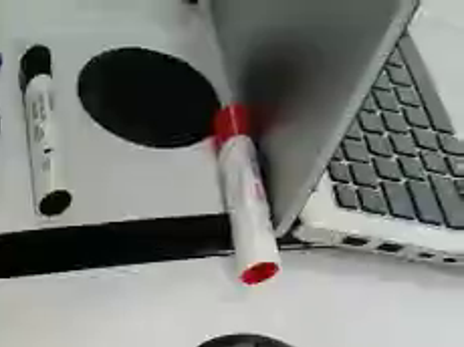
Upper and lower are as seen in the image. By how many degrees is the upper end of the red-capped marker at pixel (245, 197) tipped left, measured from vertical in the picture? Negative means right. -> 12
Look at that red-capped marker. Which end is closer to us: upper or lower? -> lower
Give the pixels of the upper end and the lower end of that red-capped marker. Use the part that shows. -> (225, 107) and (262, 281)
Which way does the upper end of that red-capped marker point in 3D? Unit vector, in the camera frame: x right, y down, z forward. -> (-0.22, -0.68, 0.70)
